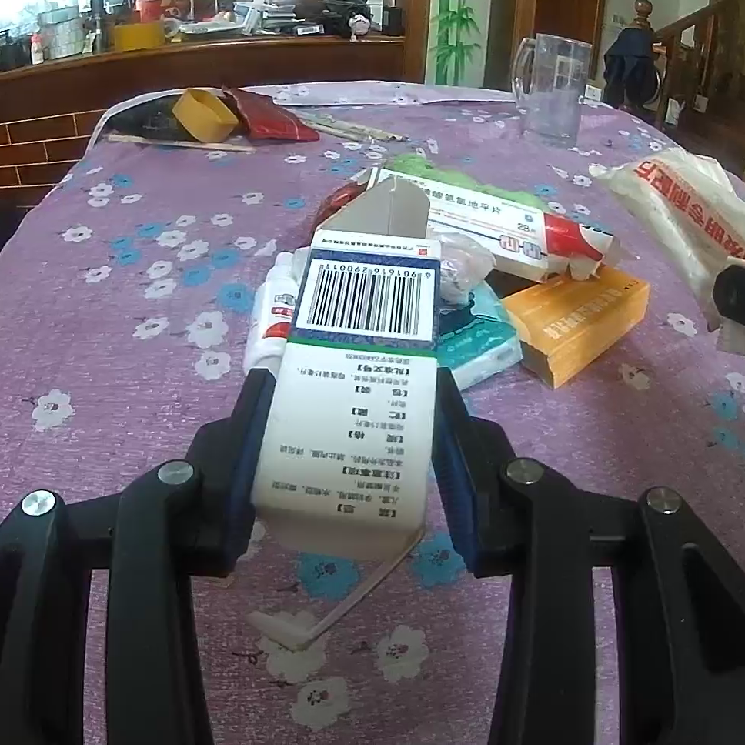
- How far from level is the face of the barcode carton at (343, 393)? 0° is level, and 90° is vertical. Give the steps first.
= Normal (right, down, forward): x=0.01, y=-0.44, z=-0.90
Up: x=0.07, y=-0.70, z=-0.71
Result: 18 deg
